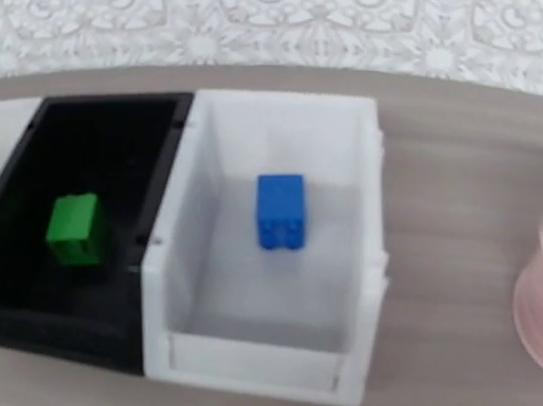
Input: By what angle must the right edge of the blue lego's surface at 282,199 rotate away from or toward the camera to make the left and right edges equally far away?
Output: Turn it 2 degrees away from the camera.
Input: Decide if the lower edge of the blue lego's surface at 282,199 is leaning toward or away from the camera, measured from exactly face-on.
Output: Toward the camera.
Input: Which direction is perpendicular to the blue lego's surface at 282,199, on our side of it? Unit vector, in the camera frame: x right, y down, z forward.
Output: x=-0.04, y=-0.64, z=-0.77
